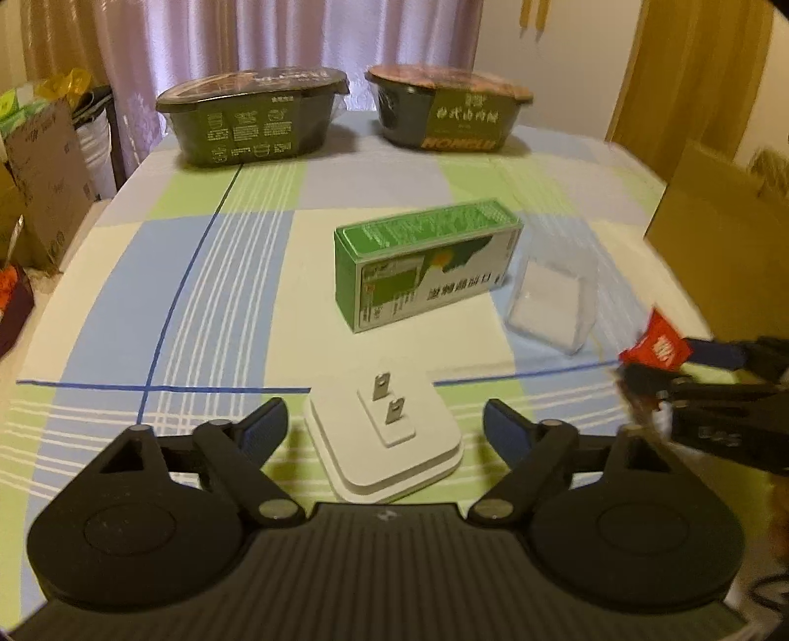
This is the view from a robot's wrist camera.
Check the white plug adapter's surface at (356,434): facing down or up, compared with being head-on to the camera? Up
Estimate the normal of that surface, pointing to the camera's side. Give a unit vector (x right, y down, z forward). x=0.11, y=-0.62, z=-0.77
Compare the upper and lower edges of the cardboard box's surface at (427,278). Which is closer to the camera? The upper edge
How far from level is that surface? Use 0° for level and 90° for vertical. 88°
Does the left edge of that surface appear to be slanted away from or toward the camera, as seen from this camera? Toward the camera
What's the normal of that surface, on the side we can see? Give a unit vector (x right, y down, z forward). x=0.45, y=0.68, z=-0.58
